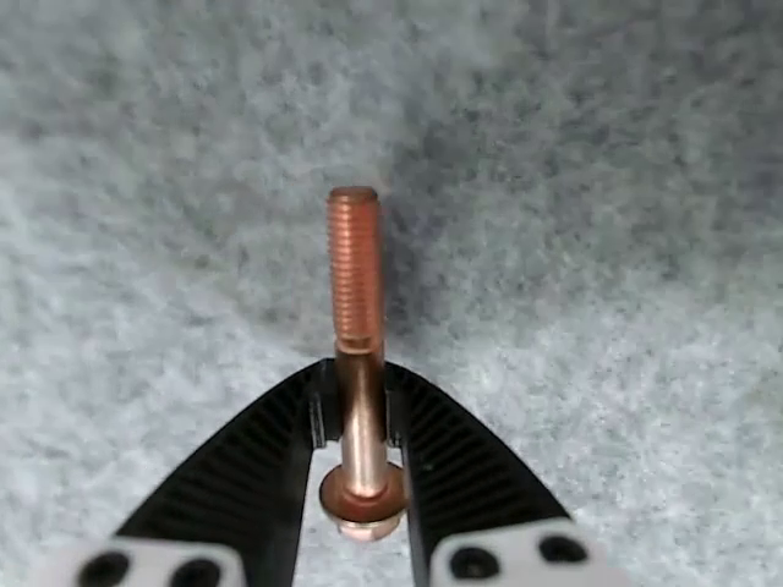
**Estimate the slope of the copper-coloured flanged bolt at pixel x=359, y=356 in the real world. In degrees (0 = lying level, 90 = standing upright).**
3 deg

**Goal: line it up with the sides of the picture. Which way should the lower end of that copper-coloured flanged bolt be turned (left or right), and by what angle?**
turn it 2 deg left

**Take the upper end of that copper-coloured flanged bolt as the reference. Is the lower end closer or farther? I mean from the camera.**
farther

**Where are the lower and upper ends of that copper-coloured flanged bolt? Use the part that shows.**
x=365, y=540 and x=354, y=187

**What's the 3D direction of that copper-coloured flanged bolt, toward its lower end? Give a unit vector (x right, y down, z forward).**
x=0.01, y=0.93, z=0.36

